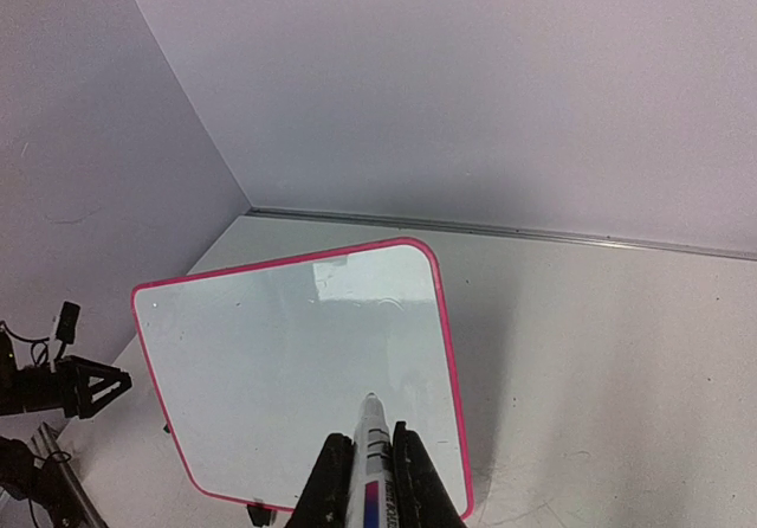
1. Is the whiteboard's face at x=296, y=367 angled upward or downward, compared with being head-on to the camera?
Down
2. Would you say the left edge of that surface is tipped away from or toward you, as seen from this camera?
Away
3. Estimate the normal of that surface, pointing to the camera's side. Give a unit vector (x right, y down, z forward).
x=-0.27, y=0.17, z=-0.95
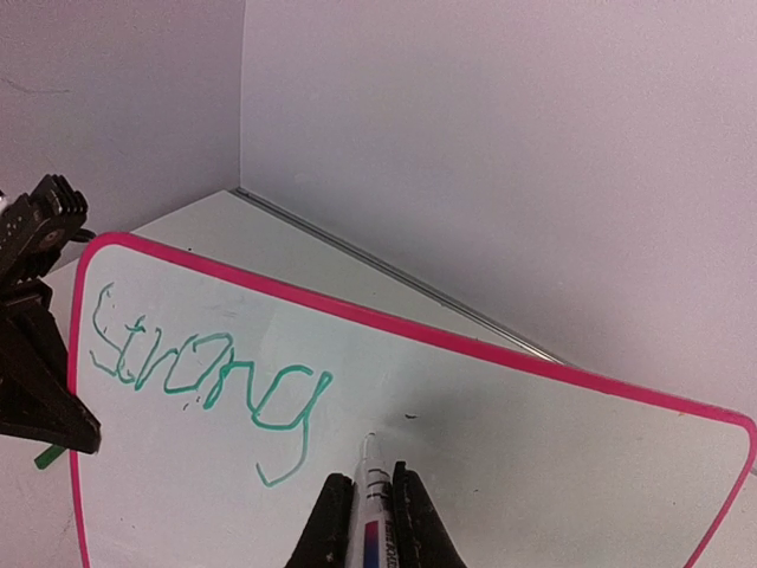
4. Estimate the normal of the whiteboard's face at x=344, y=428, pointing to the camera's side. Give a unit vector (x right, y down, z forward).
x=-0.07, y=0.01, z=-1.00
